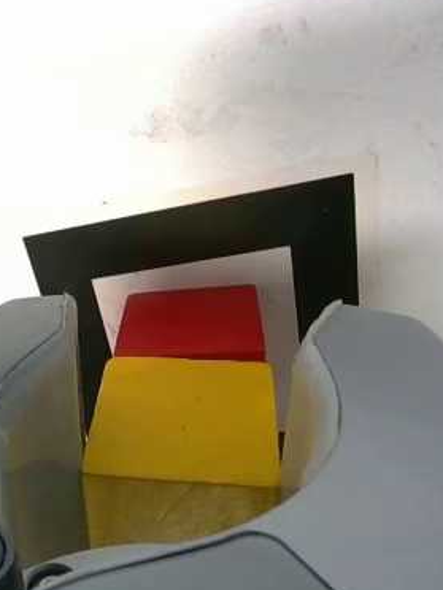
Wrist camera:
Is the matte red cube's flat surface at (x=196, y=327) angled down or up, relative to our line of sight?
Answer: Up.
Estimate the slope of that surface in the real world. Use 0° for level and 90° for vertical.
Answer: 88°.
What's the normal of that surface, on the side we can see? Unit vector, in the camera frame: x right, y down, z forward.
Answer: (-0.07, -0.90, -0.43)
